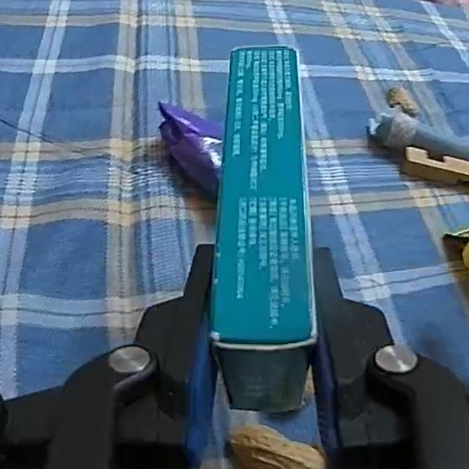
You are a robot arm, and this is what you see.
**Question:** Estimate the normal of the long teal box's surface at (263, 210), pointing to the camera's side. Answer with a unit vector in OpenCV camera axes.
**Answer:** [-0.10, -0.55, -0.83]

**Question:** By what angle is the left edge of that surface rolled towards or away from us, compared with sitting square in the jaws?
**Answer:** 3 degrees away.

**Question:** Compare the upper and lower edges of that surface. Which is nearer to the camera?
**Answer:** Lower.

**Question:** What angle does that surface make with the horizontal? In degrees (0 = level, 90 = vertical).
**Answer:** 16 degrees.

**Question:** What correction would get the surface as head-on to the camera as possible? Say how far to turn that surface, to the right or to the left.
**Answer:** Turn it 4 degrees right.

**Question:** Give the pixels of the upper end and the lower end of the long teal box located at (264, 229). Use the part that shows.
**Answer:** (267, 46) and (261, 411)

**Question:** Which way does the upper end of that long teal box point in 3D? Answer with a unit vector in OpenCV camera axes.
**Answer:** [0.05, -0.85, 0.53]

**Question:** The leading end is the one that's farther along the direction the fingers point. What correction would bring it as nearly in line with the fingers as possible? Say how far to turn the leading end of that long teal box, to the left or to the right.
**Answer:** Turn it 1 degree left.

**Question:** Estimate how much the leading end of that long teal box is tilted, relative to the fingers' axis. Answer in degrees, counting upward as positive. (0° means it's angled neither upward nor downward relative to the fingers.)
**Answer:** 31

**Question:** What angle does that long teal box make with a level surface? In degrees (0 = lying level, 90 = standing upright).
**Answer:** 4 degrees.

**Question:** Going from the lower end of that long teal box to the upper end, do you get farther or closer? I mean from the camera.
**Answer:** Farther.

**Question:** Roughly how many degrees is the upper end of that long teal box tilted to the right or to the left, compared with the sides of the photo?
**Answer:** 1 degree right.

